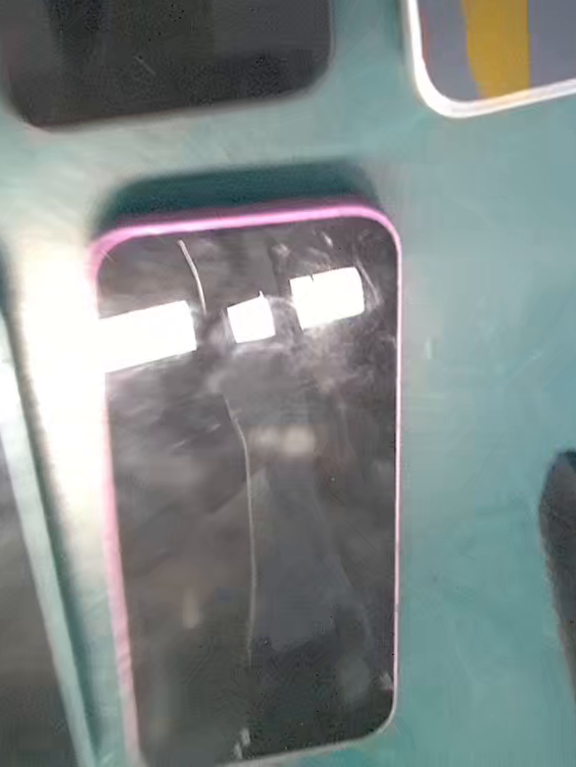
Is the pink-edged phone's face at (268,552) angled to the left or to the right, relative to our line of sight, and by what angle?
Right by 12 degrees.
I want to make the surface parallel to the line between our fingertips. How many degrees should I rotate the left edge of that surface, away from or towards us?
Turn it away from us by 7 degrees.
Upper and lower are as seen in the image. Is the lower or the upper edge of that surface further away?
Lower.
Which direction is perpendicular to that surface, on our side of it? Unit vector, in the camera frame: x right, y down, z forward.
x=0.18, y=0.52, z=-0.83
